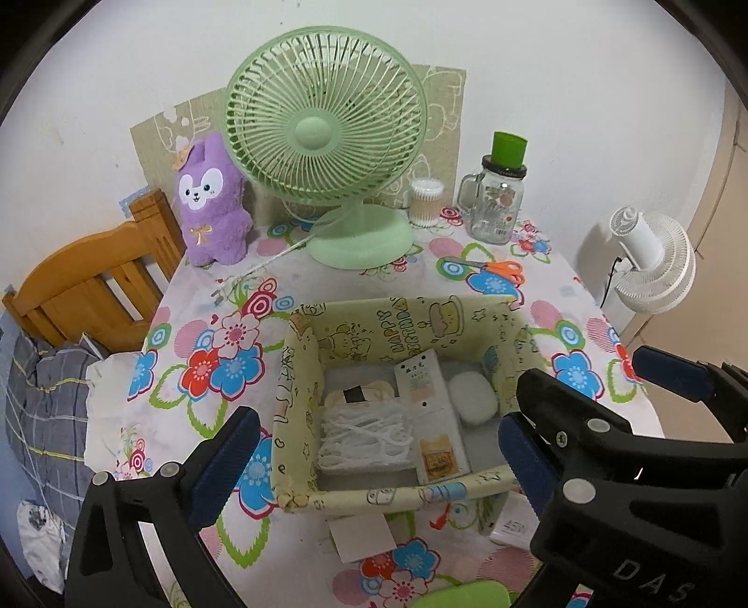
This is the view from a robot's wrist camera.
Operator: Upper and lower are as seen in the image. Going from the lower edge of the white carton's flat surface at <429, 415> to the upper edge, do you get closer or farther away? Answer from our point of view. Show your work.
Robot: Normal (right, down, forward): [-0.54, -0.49, -0.68]
Result: Farther away.
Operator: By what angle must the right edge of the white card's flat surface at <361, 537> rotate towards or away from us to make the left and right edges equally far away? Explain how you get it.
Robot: Normal (right, down, forward): [-0.04, -0.68, -0.74]
Result: Turn it away from us by 5 degrees.
